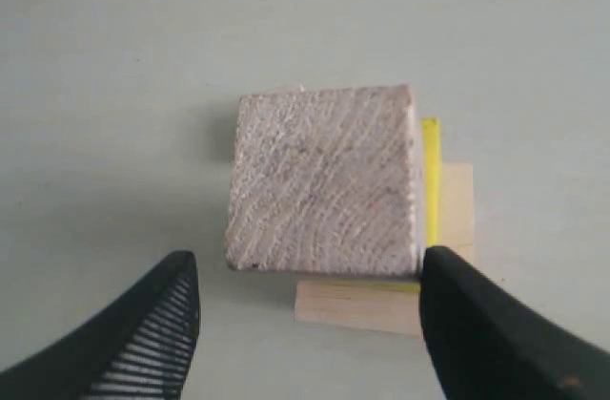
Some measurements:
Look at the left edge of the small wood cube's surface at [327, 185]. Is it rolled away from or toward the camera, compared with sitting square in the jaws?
away
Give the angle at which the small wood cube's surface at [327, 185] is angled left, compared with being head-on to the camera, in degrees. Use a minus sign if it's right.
17
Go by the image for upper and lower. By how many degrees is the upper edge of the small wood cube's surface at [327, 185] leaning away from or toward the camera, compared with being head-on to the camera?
away by 16 degrees
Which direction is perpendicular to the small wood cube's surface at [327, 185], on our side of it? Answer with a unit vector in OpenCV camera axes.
x=-0.32, y=-0.23, z=-0.92
